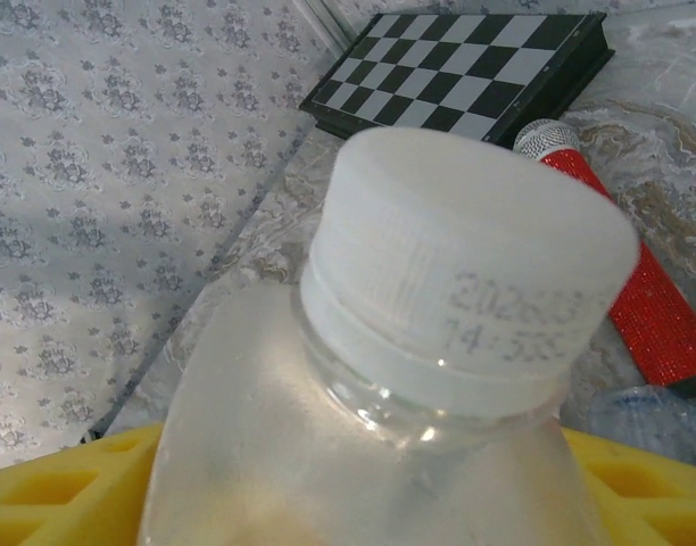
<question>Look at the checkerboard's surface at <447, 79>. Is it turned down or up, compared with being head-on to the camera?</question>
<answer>up</answer>
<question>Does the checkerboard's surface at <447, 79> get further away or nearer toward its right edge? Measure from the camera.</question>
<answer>nearer</answer>
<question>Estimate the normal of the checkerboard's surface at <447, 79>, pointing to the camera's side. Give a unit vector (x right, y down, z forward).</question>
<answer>(-0.58, -0.47, -0.67)</answer>
